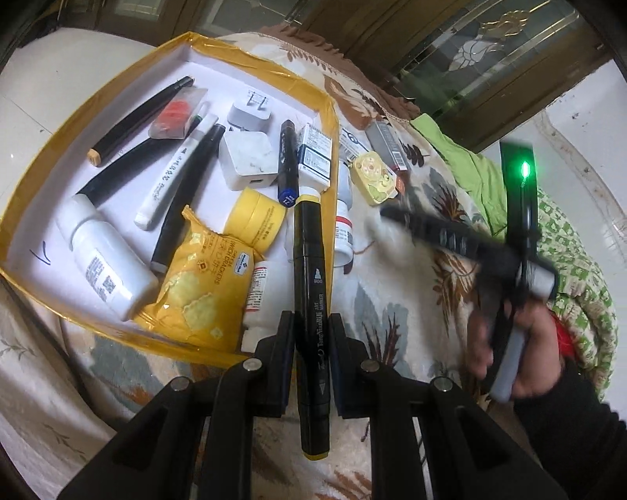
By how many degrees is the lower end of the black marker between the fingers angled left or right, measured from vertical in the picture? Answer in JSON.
{"direction": "right", "degrees": 2}

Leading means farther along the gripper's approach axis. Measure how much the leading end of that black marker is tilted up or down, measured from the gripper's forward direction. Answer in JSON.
{"direction": "up", "degrees": 57}

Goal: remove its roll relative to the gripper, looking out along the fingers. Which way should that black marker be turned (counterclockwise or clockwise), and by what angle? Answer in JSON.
{"turn": "clockwise", "degrees": 3}

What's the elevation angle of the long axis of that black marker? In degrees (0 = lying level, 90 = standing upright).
3°

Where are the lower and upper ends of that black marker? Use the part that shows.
<316, 459> and <306, 187>

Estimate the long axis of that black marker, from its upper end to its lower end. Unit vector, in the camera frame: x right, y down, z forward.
[0.04, 0.95, -0.32]

